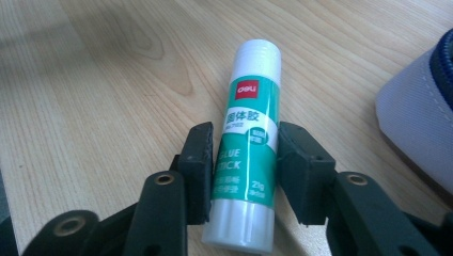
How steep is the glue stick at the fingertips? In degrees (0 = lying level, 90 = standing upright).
4°
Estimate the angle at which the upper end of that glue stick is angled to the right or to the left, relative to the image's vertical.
7° to the right
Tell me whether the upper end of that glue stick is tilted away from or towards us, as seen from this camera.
Away from us
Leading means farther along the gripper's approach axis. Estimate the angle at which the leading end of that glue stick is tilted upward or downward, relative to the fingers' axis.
45° upward
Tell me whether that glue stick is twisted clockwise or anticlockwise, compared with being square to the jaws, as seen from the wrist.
Clockwise
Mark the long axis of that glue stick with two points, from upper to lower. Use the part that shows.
(260, 39) and (236, 250)
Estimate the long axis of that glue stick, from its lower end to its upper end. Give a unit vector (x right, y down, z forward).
x=0.15, y=-0.88, z=0.45
